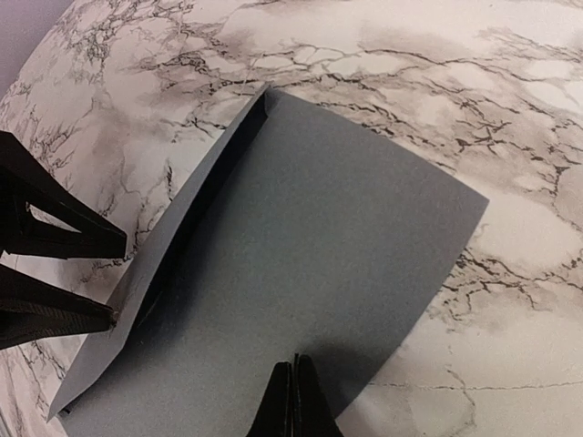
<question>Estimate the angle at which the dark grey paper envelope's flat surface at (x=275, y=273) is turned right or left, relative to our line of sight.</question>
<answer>Left by 19°</answer>
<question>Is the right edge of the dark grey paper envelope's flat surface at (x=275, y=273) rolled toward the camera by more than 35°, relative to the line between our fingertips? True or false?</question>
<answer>False</answer>
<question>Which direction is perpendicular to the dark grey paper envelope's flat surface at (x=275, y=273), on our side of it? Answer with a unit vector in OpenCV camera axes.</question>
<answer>(-0.28, -0.29, -0.92)</answer>
